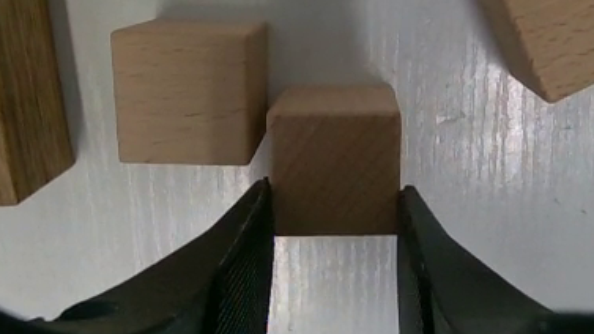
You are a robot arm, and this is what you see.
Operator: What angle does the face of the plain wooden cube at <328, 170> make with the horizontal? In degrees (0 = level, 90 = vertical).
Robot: 1°
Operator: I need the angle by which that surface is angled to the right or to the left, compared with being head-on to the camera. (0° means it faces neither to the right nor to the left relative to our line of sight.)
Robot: 2° left
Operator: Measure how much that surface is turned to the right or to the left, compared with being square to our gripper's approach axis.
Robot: 2° right
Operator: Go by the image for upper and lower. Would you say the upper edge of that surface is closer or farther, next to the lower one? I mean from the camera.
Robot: closer
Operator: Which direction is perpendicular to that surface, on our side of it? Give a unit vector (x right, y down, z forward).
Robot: x=-0.08, y=0.30, z=-0.95
